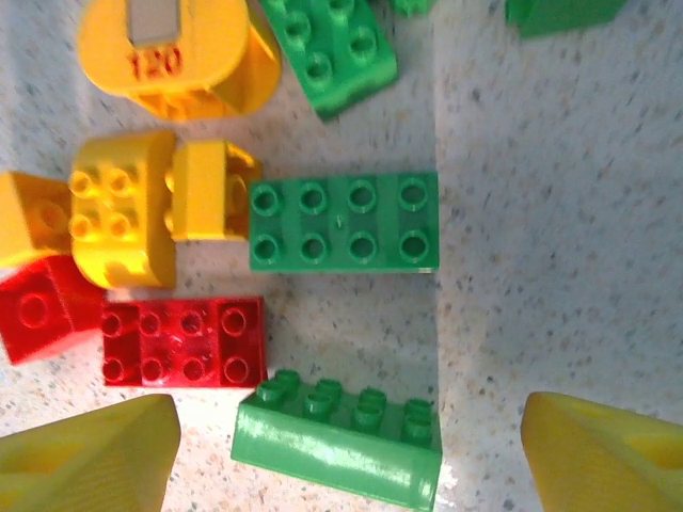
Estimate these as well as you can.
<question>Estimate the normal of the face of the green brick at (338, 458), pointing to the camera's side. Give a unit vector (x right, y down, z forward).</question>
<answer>(-0.19, -0.03, -0.98)</answer>
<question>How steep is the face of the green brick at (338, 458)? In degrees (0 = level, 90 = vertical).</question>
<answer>1°</answer>
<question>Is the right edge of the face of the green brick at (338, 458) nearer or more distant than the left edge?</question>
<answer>Nearer</answer>
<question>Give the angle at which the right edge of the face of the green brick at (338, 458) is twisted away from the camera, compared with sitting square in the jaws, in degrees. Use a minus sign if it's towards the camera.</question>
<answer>-10</answer>
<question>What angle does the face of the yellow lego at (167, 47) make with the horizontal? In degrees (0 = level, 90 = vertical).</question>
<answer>1°</answer>
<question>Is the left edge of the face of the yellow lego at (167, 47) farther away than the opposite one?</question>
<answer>Yes</answer>
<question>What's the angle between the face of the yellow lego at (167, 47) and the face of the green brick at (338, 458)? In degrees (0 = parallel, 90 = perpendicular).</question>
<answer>2°</answer>
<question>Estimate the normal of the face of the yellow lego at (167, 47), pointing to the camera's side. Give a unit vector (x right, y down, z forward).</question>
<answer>(-0.19, 0.00, -0.98)</answer>
